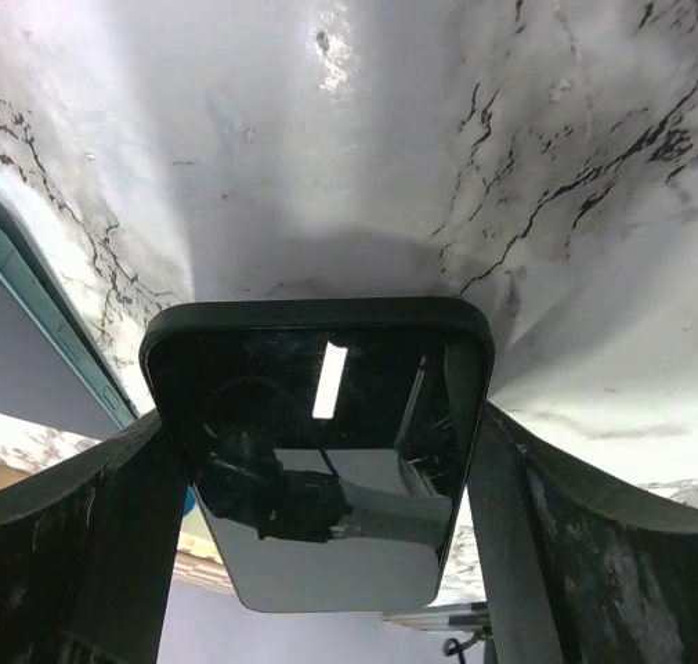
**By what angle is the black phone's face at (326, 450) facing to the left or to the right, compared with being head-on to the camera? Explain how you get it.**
Normal (right, down, forward): x=0.00, y=0.65, z=-0.76
Result: left by 2 deg

